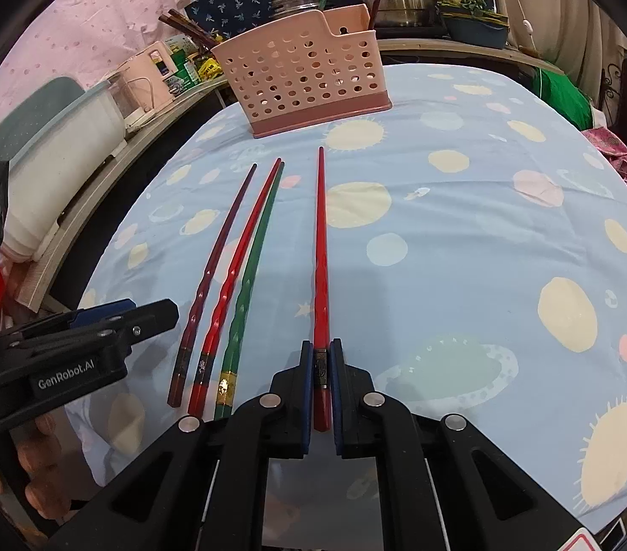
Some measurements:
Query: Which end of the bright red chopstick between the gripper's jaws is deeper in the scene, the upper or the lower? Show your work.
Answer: Ends: lower (322, 431); upper (320, 147)
Axis, upper to lower (right, down, forward): (-0.01, 0.79, -0.61)
Result: the upper end
